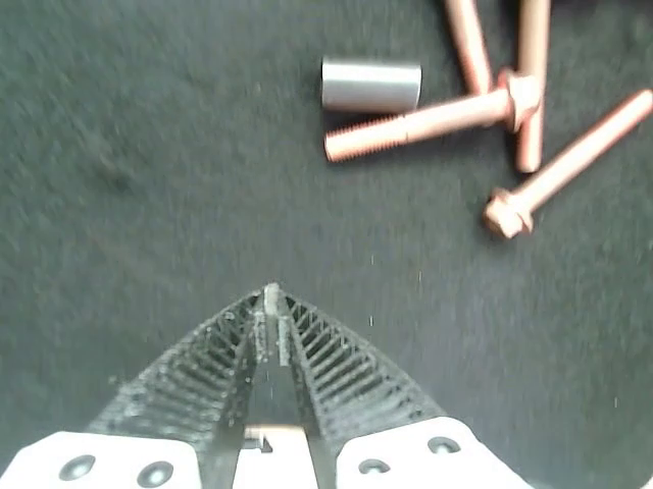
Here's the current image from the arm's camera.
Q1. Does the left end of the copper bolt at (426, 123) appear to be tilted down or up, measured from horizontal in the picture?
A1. Down

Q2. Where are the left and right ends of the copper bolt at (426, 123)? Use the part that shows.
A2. (325, 150) and (540, 93)

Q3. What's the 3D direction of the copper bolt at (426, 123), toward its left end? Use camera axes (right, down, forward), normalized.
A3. [-0.96, 0.21, 0.20]

